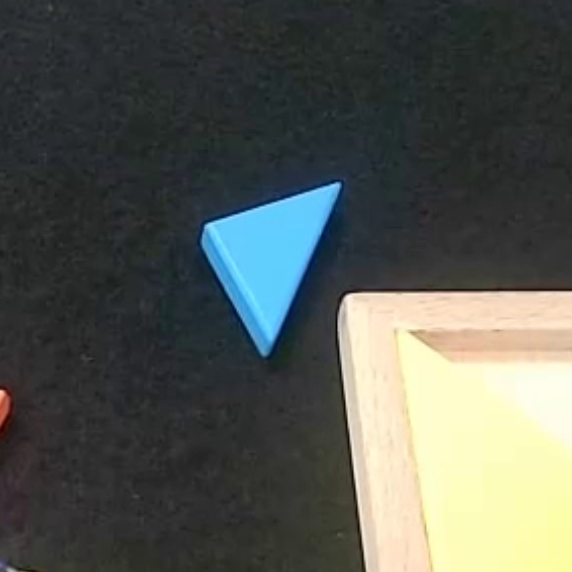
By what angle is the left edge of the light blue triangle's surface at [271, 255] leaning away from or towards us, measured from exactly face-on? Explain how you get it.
Normal (right, down, forward): (0.18, -0.59, -0.79)
Result: 12 degrees towards us
